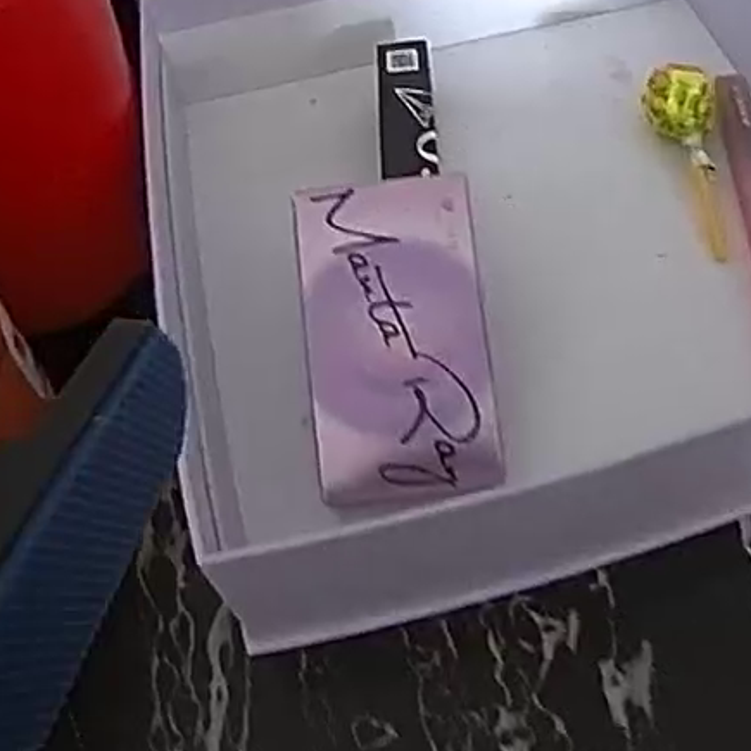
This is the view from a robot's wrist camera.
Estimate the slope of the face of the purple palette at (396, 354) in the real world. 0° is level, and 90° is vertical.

27°

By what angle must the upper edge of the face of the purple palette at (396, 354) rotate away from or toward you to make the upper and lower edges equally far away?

Turn it toward me by 6°

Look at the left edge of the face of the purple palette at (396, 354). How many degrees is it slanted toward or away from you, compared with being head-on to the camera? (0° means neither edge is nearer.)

Away by 2°

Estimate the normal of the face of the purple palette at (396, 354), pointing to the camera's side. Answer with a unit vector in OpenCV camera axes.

x=-0.06, y=-0.09, z=-0.99

